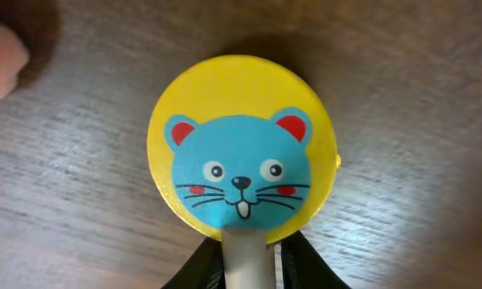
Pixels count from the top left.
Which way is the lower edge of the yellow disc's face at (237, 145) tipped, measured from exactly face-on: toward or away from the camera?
Away.

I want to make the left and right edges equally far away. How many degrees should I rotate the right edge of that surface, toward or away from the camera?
Turn it 8 degrees away from the camera.

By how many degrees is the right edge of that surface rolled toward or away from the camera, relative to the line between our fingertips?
4 degrees toward.

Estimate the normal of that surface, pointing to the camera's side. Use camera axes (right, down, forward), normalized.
[-0.13, 0.28, -0.95]

